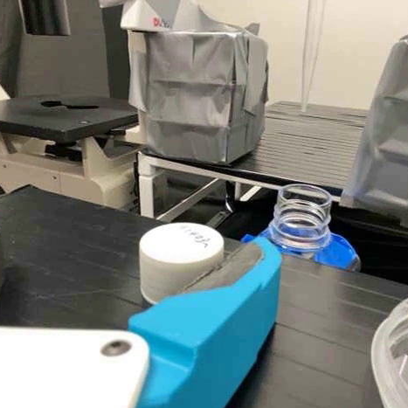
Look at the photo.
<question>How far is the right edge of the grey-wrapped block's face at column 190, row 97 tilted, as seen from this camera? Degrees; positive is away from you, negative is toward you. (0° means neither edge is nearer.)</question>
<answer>-29</answer>
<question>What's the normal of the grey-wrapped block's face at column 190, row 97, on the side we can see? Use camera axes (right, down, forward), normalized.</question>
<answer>(-0.45, 0.28, -0.85)</answer>
